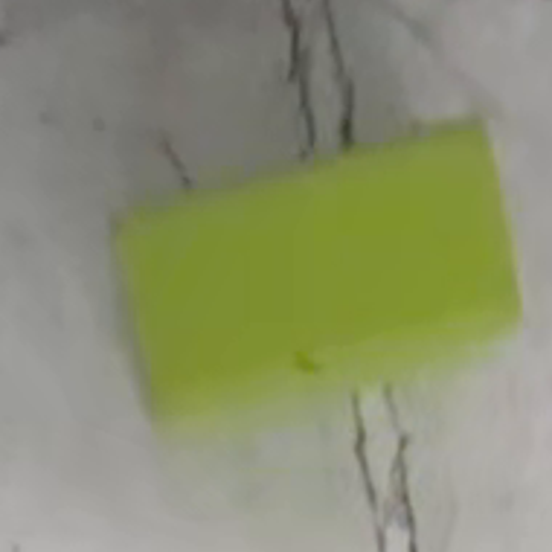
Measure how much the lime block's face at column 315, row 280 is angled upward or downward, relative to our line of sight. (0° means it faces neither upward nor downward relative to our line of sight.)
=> upward by 6°
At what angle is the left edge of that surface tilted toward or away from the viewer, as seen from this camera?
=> toward the viewer by 4°
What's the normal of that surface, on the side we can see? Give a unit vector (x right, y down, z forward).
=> x=0.06, y=-0.10, z=-0.99
